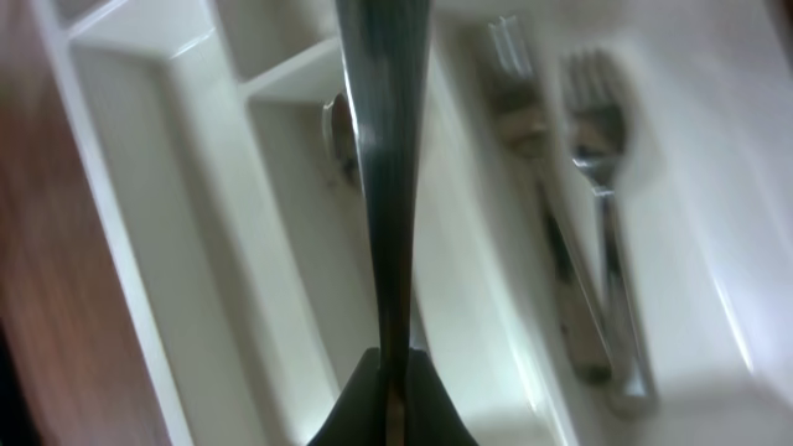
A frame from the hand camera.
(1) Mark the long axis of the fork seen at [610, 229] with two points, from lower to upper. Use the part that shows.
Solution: [633, 416] and [586, 52]
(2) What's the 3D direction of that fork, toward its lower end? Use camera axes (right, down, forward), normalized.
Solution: x=0.14, y=0.99, z=0.02
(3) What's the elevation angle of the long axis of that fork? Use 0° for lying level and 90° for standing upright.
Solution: 0 deg
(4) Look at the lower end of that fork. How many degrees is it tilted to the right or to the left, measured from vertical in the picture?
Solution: 7 deg right
